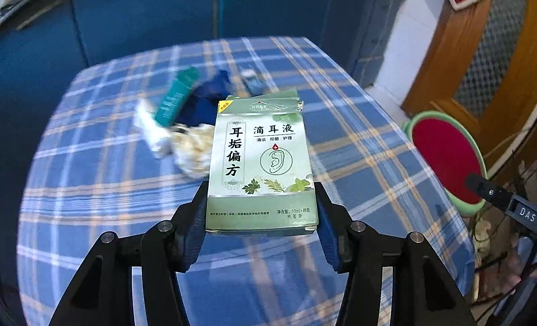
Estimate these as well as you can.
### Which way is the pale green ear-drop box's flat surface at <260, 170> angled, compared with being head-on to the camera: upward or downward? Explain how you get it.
Normal (right, down, forward): [-0.03, -0.46, -0.89]
Result: Up.

